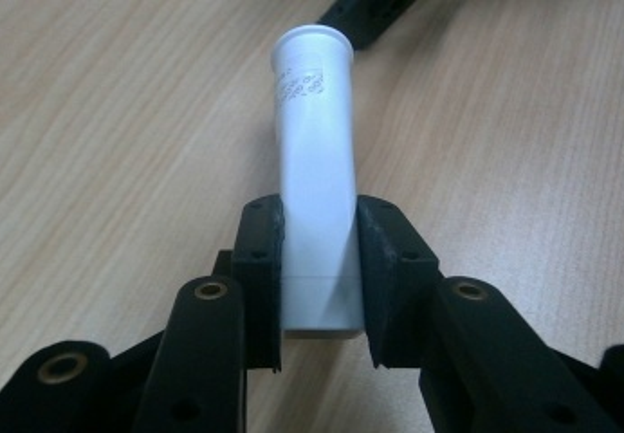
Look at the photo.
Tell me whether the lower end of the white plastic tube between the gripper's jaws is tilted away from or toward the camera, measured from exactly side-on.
toward
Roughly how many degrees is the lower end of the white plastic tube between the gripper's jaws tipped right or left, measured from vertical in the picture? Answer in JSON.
{"direction": "right", "degrees": 3}
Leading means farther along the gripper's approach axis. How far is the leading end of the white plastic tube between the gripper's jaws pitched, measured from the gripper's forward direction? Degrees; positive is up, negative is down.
55
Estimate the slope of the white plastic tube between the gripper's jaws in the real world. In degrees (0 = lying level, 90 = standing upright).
7 degrees
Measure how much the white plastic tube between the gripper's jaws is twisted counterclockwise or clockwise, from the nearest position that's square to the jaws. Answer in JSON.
{"direction": "counterclockwise", "degrees": 1}
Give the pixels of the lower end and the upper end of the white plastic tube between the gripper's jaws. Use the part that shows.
(324, 336) and (309, 25)
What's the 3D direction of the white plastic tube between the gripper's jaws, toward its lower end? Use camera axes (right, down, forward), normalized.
[0.04, 0.95, -0.30]
